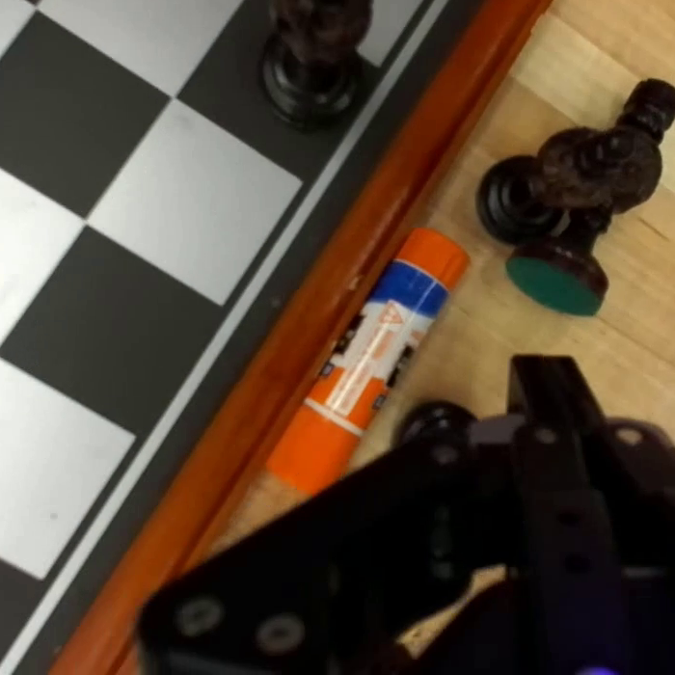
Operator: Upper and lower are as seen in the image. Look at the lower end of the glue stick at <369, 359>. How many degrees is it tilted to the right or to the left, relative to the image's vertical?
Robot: 31 degrees to the left
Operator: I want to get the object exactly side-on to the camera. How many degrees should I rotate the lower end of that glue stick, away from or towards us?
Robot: turn it 4 degrees away from us
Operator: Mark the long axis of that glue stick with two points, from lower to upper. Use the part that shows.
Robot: <292, 487> and <444, 236>
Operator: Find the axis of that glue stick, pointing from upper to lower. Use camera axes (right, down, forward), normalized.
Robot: (-0.52, 0.85, -0.06)
